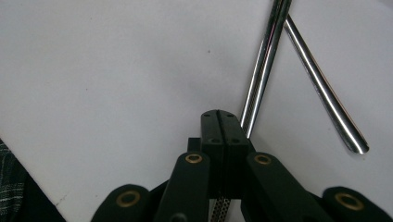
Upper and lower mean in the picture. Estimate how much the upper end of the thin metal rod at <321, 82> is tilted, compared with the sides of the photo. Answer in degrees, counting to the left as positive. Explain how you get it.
Ends: upper <284, 18>; lower <361, 154>
Result: 30

